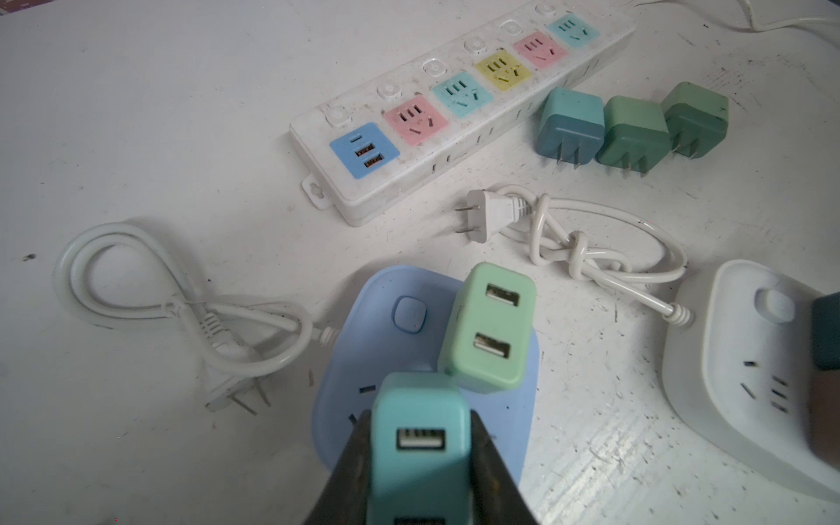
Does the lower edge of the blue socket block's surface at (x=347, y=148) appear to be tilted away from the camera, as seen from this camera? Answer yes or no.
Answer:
no
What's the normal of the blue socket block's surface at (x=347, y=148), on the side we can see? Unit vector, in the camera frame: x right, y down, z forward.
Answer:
(0.07, -0.39, -0.92)
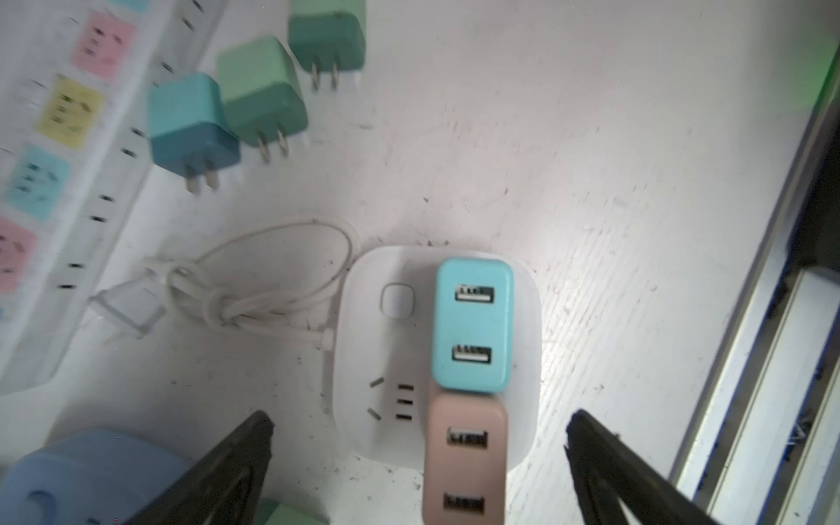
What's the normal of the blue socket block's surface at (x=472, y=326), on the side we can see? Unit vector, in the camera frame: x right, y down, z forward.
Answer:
(-0.09, -0.08, -0.99)
